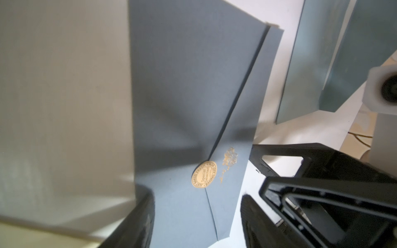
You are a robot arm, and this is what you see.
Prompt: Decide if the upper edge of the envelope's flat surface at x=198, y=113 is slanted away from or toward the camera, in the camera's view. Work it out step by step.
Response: Normal (right, down, forward): (0.51, 0.38, -0.77)
Result: Toward.

